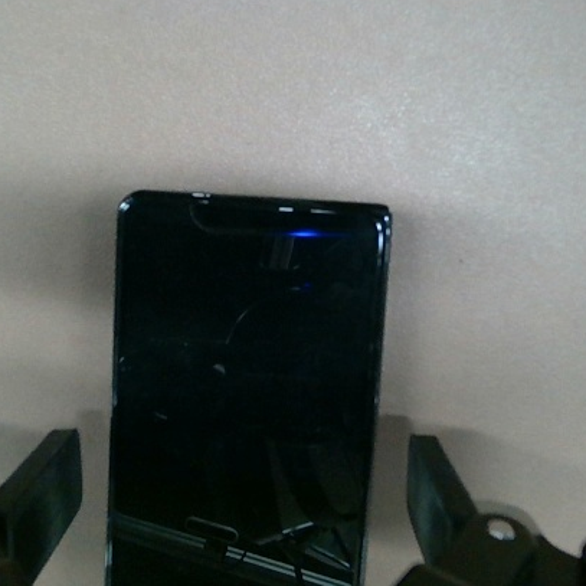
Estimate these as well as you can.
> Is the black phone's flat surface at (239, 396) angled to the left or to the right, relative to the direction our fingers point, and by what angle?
6° left
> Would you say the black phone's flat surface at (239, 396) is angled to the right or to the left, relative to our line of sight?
Left
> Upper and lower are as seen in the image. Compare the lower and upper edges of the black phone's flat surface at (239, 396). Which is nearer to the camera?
Upper
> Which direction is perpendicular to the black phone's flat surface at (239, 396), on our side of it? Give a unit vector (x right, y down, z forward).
x=-0.08, y=0.17, z=-0.98
